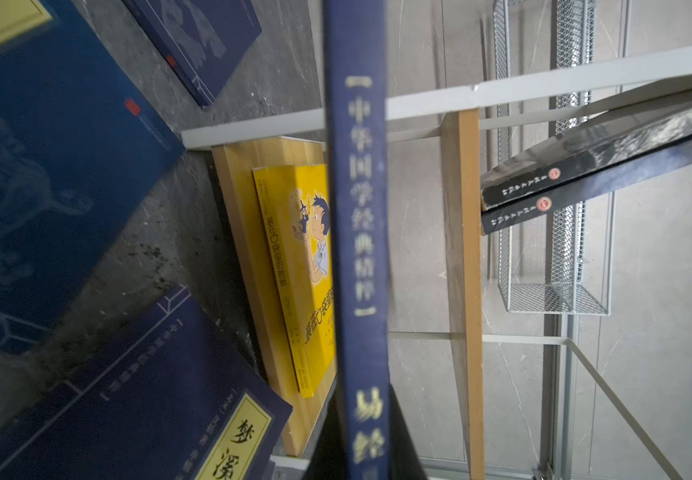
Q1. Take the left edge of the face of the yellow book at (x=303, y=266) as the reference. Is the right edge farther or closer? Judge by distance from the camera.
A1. Farther

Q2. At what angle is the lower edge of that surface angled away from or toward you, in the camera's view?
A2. Toward me by 4°

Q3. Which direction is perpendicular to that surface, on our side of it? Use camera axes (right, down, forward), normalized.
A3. x=0.94, y=-0.06, z=-0.32

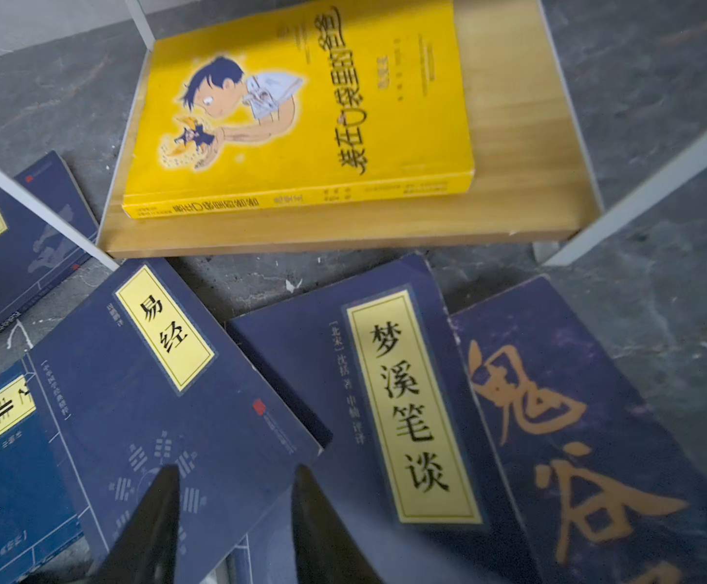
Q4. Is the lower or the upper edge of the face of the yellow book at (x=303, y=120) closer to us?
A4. The lower edge

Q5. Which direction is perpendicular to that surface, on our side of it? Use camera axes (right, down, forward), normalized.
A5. x=0.03, y=-0.32, z=-0.95

